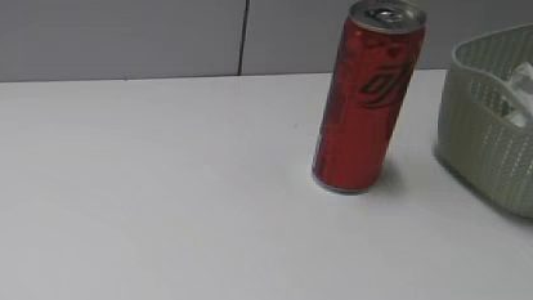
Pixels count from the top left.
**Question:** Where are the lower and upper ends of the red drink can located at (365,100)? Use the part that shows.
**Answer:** (339,190) and (394,0)

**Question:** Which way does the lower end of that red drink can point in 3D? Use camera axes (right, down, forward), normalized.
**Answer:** [-0.12, 0.82, 0.56]

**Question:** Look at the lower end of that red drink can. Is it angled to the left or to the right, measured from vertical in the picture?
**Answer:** left

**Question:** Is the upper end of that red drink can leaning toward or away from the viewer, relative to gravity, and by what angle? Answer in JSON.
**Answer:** {"direction": "none", "degrees": 0}

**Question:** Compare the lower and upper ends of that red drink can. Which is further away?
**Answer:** the lower end

